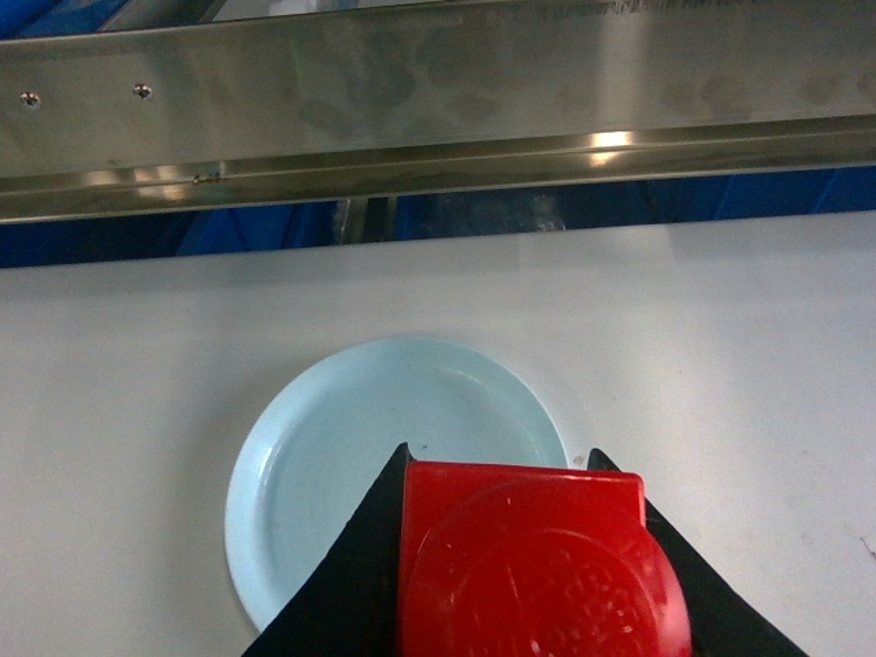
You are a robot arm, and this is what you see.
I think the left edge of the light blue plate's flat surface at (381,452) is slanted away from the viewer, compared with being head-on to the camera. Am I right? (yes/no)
yes
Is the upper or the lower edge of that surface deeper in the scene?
upper
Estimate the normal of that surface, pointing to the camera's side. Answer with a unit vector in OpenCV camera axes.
(-0.07, -0.52, -0.85)
